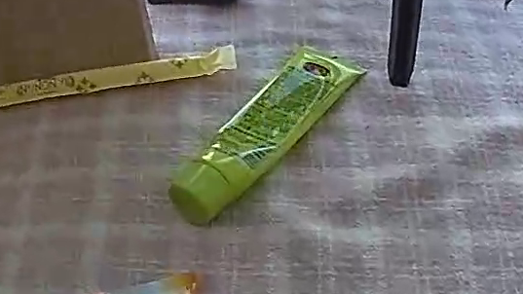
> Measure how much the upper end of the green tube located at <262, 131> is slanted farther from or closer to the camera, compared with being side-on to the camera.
Farther from the camera by 41 deg.
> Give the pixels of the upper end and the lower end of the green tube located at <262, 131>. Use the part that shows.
<341, 47> and <183, 217>
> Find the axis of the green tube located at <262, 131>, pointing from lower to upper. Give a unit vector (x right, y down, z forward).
[0.53, -0.59, 0.62]
